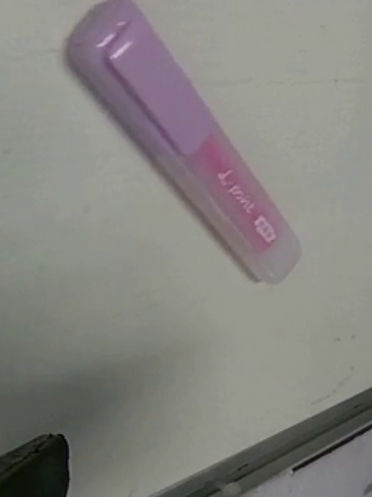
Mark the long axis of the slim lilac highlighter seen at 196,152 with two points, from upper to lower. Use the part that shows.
89,12 and 288,274
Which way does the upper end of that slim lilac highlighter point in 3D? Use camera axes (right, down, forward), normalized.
[-0.54, -0.57, -0.62]
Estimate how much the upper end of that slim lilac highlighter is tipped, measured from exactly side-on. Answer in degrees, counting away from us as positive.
-35
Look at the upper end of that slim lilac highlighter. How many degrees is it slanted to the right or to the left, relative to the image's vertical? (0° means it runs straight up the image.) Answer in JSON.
{"direction": "left", "degrees": 37}
